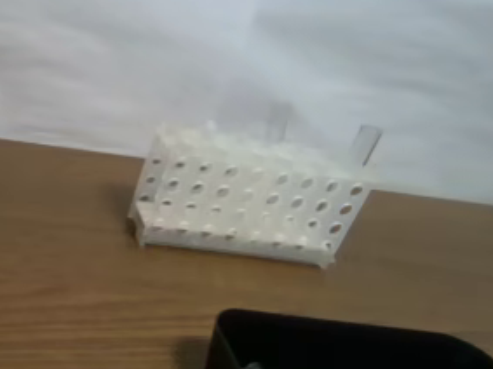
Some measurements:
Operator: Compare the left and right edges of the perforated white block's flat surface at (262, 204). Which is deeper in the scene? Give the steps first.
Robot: Normal (right, down, forward): (0.35, 0.45, -0.82)
Result: right
